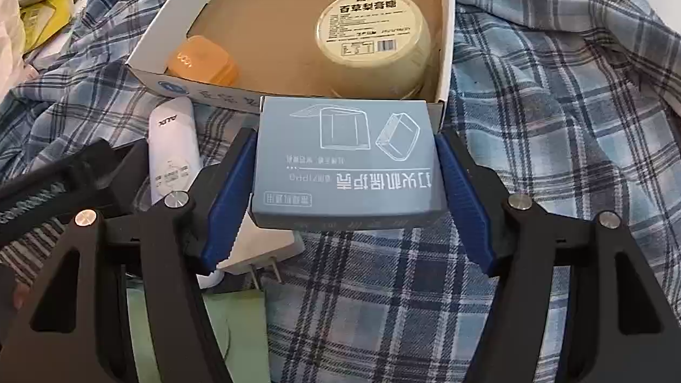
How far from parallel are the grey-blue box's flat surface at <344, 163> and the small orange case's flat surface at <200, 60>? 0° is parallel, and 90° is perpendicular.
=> 17 deg
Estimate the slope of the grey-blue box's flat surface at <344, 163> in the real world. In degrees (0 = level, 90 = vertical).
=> 16 deg
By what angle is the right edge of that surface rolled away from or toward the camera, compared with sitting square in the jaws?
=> away by 8 deg
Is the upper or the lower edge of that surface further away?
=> upper
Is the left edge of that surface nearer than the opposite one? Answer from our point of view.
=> yes
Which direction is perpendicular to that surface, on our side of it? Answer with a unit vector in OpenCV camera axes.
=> (0.13, -0.29, -0.95)
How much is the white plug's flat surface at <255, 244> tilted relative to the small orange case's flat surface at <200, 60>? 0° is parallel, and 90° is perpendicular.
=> 3 deg
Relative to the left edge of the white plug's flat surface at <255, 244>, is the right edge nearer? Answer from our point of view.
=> yes
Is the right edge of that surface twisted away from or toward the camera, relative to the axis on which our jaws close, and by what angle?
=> toward by 9 deg
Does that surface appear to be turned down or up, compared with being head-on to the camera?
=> up
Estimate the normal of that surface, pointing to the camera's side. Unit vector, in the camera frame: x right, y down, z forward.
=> (-0.16, -0.36, -0.92)
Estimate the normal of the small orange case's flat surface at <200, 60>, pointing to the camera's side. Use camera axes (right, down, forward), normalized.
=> (-0.16, -0.31, -0.94)
